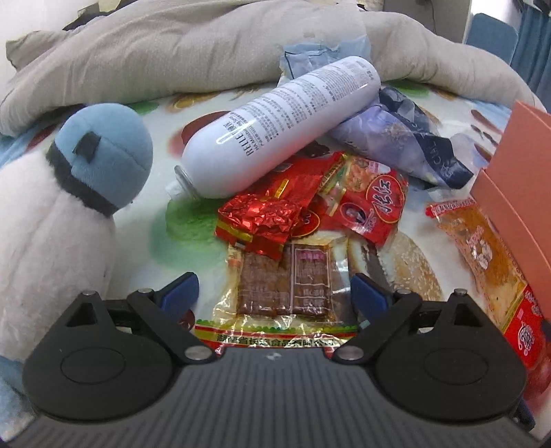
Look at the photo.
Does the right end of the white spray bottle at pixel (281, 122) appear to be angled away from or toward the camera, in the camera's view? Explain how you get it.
Ends: right (376, 71); left (189, 182)
Axis, left to right (right, down, forward): (0.75, -0.61, 0.27)
Result: away
